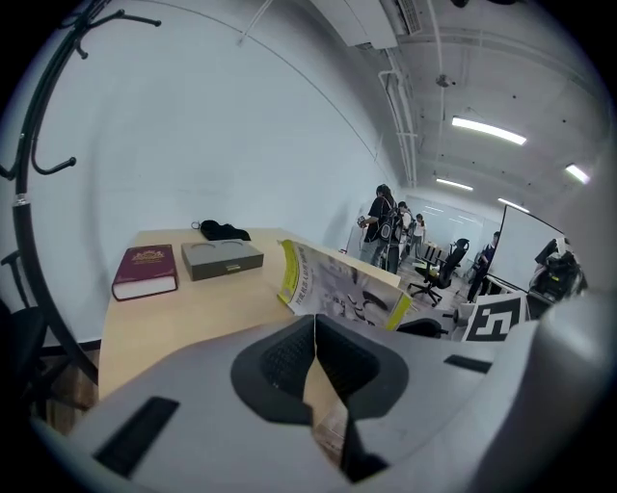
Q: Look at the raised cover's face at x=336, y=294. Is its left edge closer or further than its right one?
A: Further.
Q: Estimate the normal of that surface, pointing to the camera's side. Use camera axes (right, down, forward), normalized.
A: x=-0.70, y=0.05, z=-0.71
